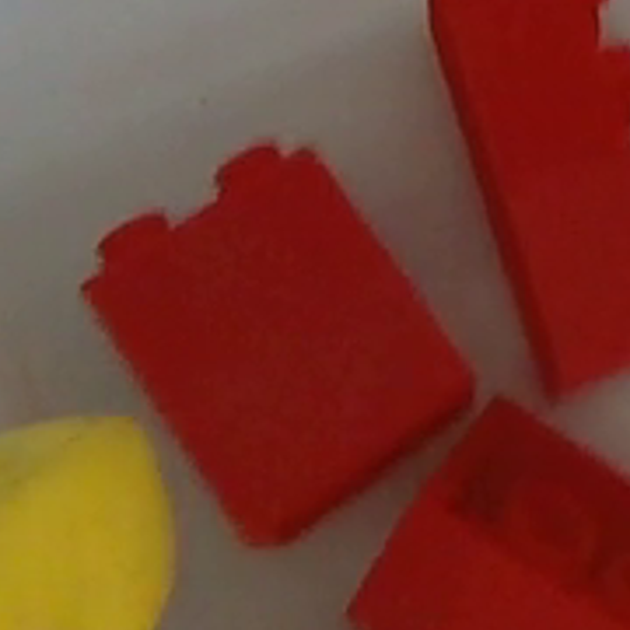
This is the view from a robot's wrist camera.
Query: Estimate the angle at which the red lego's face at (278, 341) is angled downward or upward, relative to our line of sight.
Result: 7 deg up.
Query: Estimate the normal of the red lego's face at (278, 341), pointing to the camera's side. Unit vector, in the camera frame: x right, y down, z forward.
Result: [-0.12, -0.14, -0.98]
